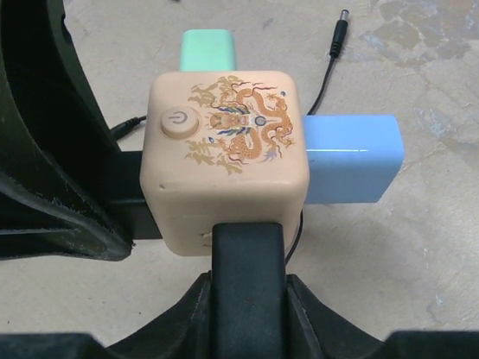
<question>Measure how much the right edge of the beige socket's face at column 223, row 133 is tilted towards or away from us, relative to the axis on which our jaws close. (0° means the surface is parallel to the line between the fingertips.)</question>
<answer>1° away from us</answer>
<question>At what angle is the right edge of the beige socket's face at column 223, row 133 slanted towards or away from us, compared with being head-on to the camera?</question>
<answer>4° towards us</answer>
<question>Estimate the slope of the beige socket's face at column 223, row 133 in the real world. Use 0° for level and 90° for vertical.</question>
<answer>16°</answer>
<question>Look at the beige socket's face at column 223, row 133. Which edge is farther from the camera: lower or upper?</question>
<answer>the upper edge</answer>
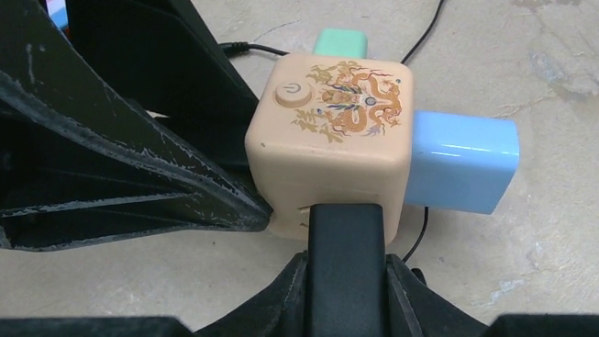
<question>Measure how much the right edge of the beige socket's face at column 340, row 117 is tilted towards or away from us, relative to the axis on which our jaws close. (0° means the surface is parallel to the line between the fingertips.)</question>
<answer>2° away from us</answer>
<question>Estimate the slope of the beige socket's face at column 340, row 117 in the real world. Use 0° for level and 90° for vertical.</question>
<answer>21°</answer>
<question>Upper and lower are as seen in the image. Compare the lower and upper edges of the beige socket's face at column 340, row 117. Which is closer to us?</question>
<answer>the lower edge</answer>
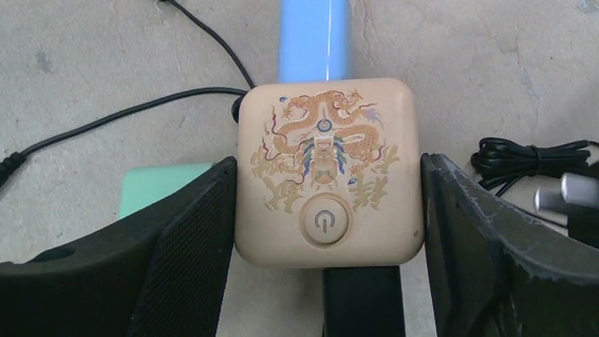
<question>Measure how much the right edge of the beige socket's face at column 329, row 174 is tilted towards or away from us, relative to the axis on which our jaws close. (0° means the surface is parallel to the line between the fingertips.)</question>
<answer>4° towards us</answer>
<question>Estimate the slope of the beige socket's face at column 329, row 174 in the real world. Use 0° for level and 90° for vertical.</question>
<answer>18°</answer>
